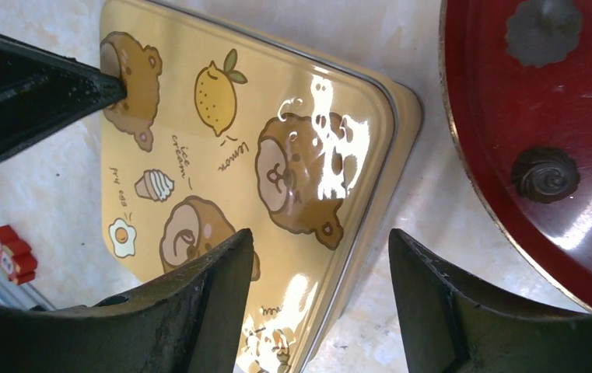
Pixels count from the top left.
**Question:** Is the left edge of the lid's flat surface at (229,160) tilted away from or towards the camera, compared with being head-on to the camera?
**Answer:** Away from the camera.

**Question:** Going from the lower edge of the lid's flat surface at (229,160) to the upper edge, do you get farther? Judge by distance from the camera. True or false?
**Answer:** False.

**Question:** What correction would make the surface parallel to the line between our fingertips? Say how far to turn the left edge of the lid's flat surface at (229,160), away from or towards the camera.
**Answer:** Turn it towards the camera by 27°.

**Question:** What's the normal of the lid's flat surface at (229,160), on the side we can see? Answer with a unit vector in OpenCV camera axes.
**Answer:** [-0.53, 0.23, -0.82]

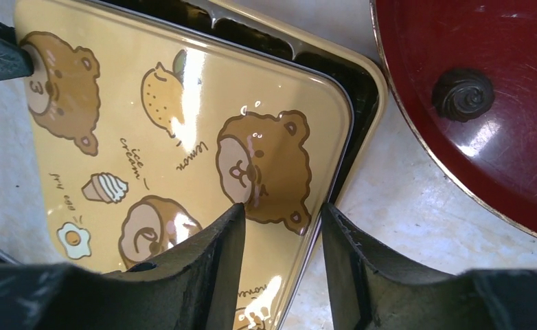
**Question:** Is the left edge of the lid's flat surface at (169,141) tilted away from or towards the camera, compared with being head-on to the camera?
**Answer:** Away from the camera.

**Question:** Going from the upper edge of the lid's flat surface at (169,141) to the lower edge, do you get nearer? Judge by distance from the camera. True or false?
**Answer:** False.

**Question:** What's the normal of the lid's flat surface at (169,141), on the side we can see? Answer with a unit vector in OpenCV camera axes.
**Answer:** [-0.33, 0.34, -0.88]

